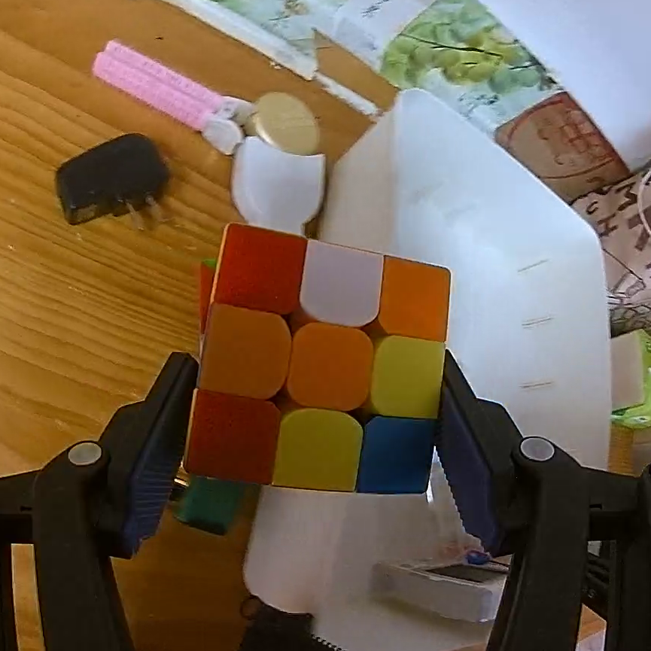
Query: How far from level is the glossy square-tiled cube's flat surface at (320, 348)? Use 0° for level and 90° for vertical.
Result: 22 deg.
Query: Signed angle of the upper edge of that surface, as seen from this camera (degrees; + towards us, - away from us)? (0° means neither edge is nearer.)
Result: 0
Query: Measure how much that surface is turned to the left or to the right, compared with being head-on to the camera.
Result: 11 deg right.
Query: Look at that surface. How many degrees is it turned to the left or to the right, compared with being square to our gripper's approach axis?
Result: 10 deg right.
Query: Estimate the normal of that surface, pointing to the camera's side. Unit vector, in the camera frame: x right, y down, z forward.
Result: x=0.21, y=-0.05, z=-0.98
